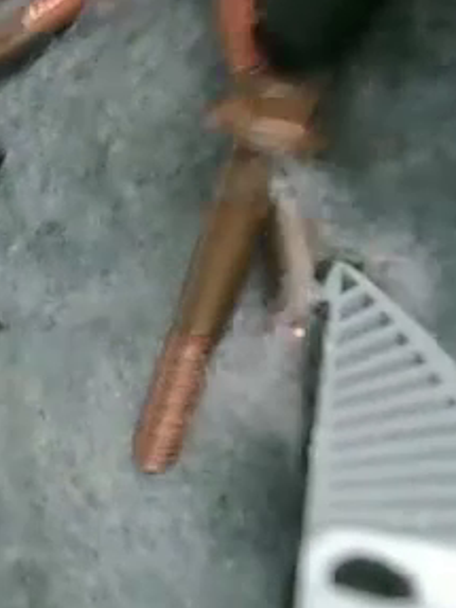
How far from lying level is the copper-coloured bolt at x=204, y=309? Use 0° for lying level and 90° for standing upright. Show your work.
Ends: lower x=147, y=472; upper x=259, y=153
Axis, upper to lower (right, down, forward): x=-0.33, y=0.90, z=0.30
Up: x=-0.49, y=-0.06, z=-0.87
Result: 9°
